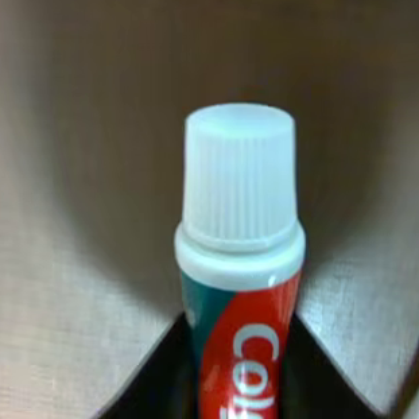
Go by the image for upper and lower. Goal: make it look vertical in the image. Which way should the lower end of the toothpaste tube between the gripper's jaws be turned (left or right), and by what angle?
Turn it left by 1 degree
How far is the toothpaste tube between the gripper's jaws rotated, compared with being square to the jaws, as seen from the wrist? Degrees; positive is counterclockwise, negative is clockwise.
2
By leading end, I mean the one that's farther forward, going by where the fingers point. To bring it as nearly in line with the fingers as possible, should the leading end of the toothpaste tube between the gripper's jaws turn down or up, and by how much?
Turn it down by 72 degrees
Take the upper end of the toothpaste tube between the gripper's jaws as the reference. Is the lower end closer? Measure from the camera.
No
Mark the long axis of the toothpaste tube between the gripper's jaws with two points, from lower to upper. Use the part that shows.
(240, 418) and (235, 104)
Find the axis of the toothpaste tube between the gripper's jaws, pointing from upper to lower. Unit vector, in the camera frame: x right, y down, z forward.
x=0.03, y=0.98, z=0.22
